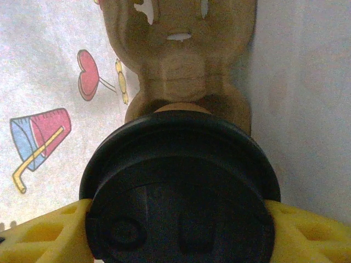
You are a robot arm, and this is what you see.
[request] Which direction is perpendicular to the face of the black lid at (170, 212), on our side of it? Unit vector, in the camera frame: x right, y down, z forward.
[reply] x=-0.03, y=0.31, z=-0.95
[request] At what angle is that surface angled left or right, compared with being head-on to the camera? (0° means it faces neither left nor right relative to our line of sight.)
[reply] left by 4°
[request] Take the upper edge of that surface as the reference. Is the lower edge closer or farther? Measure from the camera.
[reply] farther
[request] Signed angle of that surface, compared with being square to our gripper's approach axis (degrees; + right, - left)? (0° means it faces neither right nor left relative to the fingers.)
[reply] -1
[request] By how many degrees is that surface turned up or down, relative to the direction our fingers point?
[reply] up by 8°
